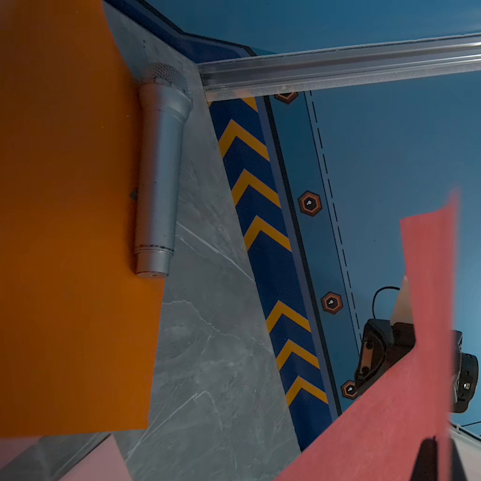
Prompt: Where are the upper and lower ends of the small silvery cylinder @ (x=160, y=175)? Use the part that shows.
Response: (x=168, y=65) and (x=152, y=277)

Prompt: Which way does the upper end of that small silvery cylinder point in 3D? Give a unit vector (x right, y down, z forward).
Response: [0.04, -0.94, 0.34]

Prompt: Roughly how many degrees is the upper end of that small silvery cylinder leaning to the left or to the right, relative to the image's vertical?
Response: 5 degrees right

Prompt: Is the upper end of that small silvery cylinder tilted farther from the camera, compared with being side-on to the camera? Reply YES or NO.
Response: YES

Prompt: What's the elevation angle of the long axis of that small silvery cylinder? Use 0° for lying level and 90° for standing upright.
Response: 4 degrees

